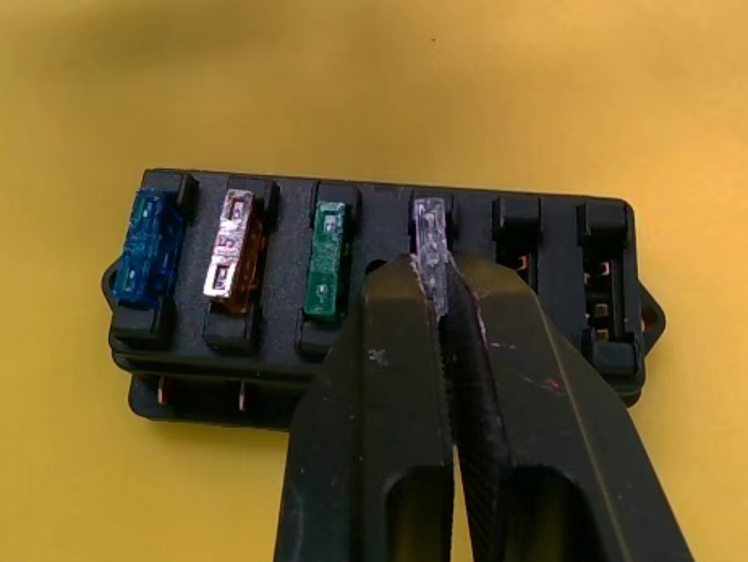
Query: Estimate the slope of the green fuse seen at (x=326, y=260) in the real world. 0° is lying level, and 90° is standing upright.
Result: 0°
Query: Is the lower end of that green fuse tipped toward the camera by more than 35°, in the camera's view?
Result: No
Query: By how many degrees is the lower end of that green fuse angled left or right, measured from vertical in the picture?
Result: 4° left
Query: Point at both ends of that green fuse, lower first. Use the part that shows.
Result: (x=321, y=320) and (x=330, y=202)
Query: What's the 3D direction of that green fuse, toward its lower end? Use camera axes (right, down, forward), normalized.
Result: (-0.05, 0.97, -0.26)
